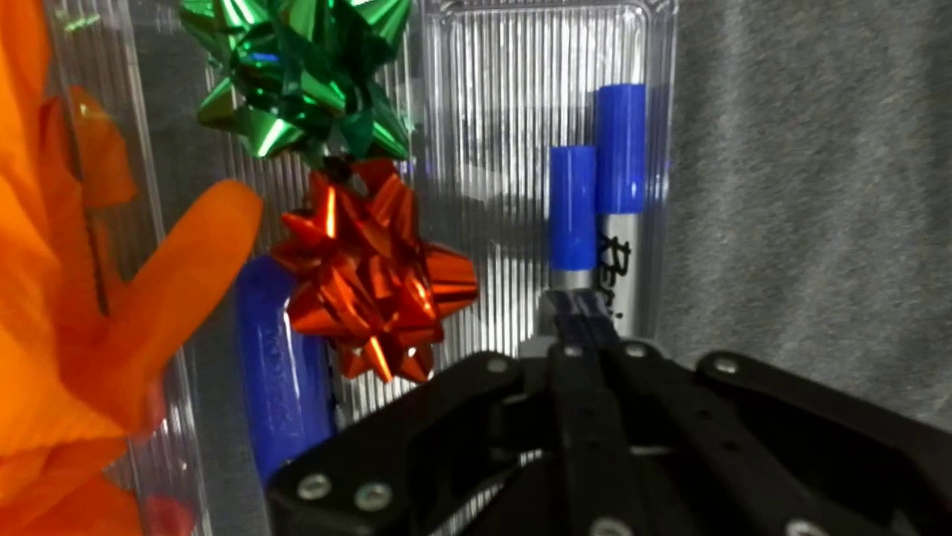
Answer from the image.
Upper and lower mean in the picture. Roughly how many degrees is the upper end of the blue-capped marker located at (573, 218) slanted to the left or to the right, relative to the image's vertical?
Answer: 0°
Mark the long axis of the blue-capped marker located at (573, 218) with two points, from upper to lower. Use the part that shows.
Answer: (573, 145) and (573, 288)
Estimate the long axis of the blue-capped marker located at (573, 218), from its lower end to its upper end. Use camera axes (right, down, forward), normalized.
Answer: [-0.03, -0.99, -0.16]
